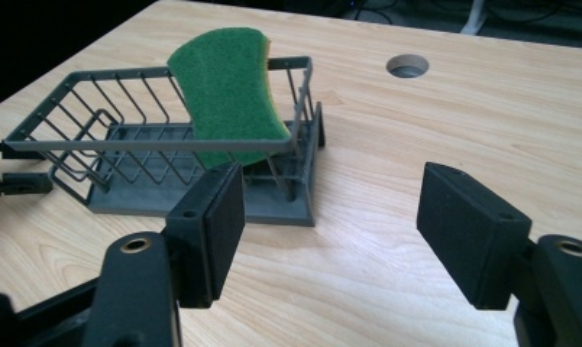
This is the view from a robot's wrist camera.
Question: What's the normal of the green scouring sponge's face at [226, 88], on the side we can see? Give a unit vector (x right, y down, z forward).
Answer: x=-0.23, y=0.08, z=-0.97

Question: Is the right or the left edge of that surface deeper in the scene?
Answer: left

